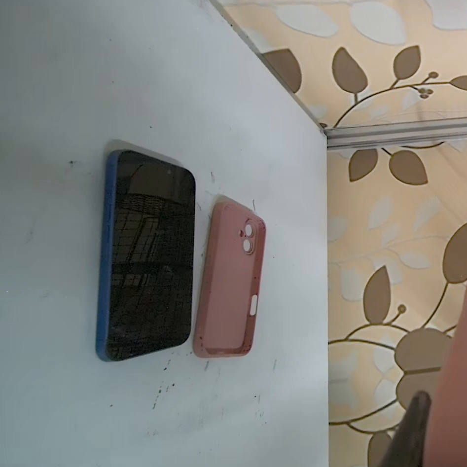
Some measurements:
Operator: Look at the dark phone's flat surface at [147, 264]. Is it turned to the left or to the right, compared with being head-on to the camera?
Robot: Right.
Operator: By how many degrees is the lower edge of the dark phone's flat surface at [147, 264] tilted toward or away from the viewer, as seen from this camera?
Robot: 4° toward.
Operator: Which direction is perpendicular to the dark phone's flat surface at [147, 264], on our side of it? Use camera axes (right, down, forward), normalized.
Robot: (0.81, -0.08, -0.58)
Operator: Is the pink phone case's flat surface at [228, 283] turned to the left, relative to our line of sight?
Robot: No.
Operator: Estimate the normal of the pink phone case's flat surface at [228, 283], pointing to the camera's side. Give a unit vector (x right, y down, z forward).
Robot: (0.82, -0.09, -0.57)
